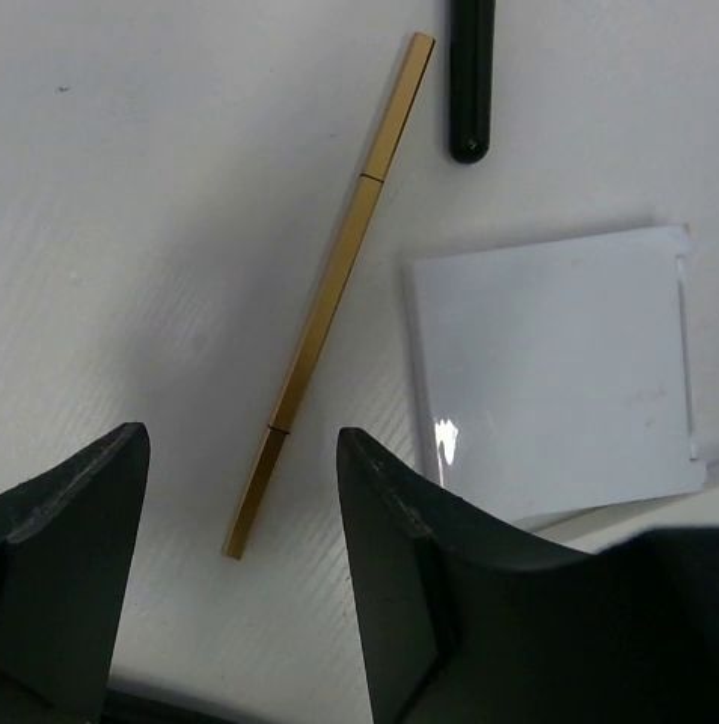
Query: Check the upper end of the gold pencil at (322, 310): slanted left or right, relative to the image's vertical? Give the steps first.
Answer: Ends: upper (425, 34); lower (230, 557)
Result: Right
